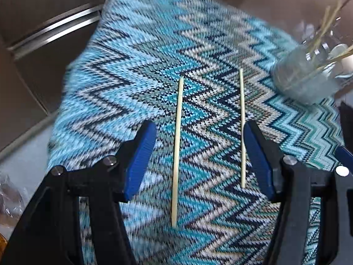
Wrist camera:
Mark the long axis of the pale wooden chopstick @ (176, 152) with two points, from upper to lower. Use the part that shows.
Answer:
(181, 76) and (174, 227)
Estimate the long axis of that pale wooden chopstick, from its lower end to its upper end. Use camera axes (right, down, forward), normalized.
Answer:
[0.07, -0.96, 0.28]
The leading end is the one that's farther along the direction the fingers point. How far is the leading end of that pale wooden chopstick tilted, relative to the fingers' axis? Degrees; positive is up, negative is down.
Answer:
41
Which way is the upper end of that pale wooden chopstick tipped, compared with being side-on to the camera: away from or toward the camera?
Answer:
away
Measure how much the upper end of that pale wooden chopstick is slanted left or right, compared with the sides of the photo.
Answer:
right by 3 degrees
